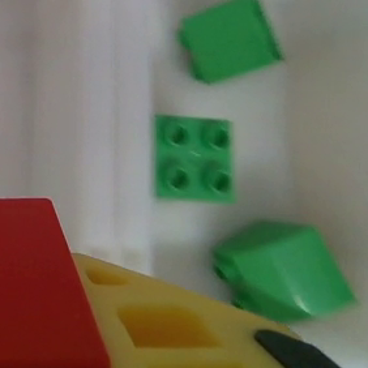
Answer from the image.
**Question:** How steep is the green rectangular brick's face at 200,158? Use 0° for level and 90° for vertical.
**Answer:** 5 deg

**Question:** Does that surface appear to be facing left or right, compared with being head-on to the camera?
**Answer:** right

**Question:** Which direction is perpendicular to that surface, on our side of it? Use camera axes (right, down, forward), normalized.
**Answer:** [0.36, 0.02, -0.93]

